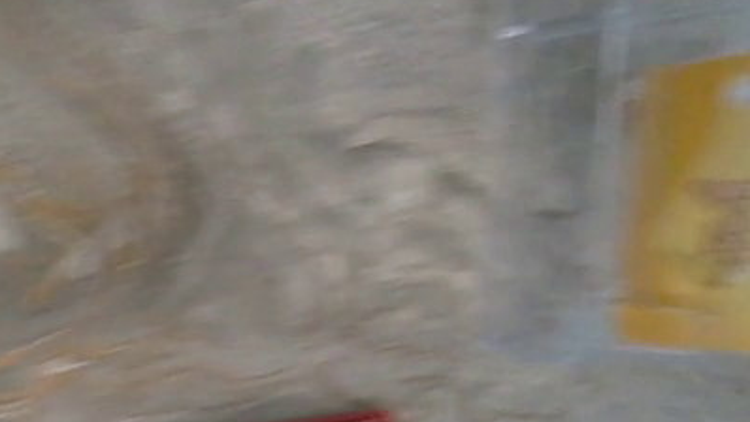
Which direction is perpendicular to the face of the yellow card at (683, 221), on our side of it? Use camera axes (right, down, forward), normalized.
(-0.56, -0.03, -0.83)
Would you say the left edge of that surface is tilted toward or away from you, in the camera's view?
away
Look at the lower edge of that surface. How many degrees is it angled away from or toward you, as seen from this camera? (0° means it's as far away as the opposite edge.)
1° toward
